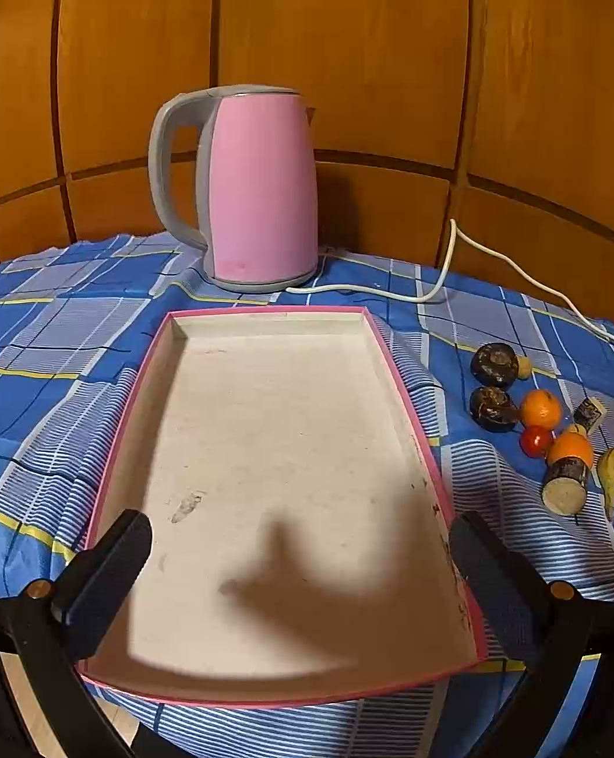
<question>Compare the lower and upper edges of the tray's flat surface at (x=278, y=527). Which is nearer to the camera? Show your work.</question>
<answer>Normal (right, down, forward): (0.03, -0.77, -0.64)
Result: Lower</answer>
